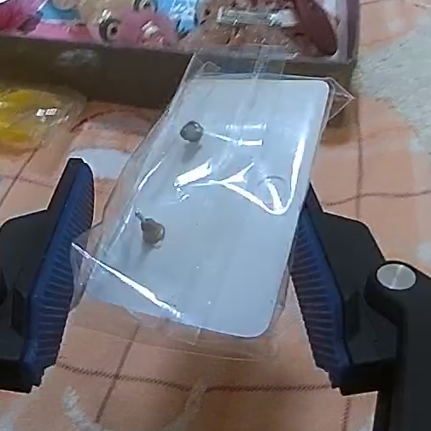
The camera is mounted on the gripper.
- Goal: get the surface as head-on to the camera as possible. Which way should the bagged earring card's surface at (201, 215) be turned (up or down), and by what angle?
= turn it 32° down
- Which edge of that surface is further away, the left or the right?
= the left edge
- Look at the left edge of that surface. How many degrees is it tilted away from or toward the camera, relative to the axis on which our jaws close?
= 13° away from the camera
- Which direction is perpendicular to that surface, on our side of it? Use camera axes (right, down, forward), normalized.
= [-0.18, -0.51, -0.84]
